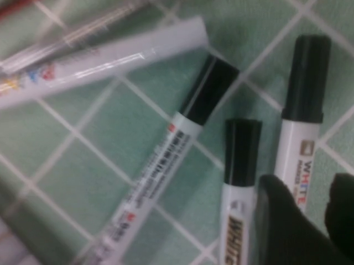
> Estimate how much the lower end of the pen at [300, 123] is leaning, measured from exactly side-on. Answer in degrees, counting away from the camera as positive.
0
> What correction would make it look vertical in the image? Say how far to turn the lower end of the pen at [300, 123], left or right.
turn it 7° right
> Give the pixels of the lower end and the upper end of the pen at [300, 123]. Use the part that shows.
[290, 208] and [311, 35]
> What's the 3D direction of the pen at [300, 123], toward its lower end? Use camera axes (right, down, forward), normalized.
[-0.09, 0.99, 0.07]
